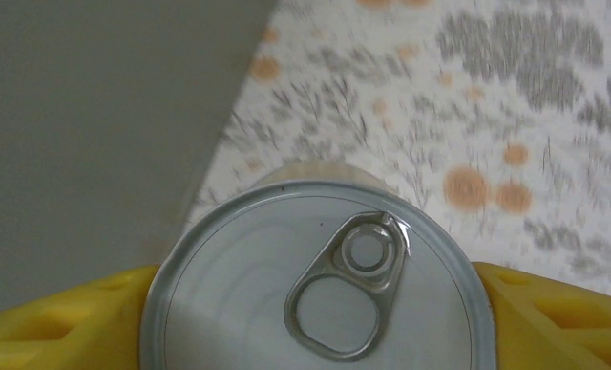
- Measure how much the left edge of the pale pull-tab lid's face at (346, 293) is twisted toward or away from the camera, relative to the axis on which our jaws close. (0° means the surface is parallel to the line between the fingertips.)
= 3 deg away
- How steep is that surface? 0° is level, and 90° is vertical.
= 9 deg
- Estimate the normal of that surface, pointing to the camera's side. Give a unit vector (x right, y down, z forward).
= [-0.07, 0.02, -1.00]
